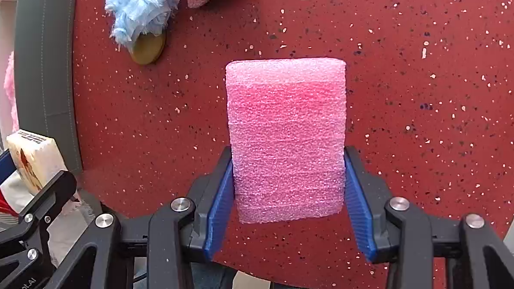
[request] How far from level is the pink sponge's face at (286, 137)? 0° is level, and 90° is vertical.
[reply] 22°
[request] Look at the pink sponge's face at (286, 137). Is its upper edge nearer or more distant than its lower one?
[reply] Nearer
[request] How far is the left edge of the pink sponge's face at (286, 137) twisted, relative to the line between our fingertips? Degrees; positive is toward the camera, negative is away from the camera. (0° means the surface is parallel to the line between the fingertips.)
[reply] 5
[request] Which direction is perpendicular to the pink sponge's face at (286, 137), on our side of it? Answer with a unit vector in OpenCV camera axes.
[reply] x=-0.03, y=0.26, z=-0.97
